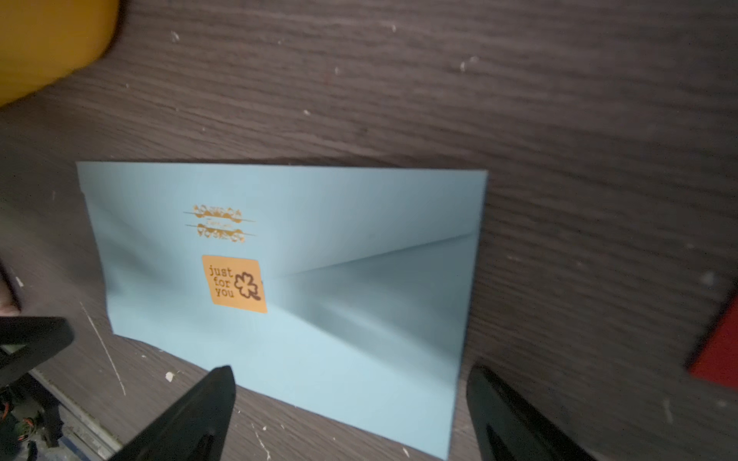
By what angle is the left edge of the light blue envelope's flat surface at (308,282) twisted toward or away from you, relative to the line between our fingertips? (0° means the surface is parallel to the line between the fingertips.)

away by 21°

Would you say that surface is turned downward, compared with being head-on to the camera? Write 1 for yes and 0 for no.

1

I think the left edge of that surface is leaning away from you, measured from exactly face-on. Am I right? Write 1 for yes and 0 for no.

1

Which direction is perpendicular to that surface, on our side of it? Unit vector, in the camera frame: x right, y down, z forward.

(-0.33, 0.25, -0.91)

